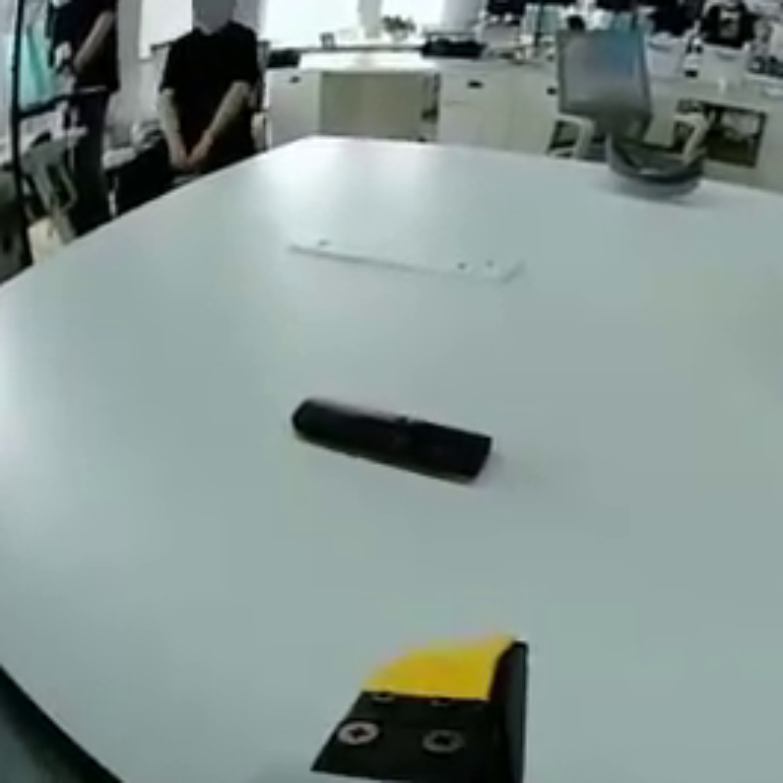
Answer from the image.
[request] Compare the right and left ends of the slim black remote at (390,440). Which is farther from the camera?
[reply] the left end
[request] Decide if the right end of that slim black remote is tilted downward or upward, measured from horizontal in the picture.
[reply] downward
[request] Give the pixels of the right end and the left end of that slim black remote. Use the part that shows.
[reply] (488,462) and (293,415)
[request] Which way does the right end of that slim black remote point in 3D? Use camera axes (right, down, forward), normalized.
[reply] x=0.87, y=0.17, z=-0.46
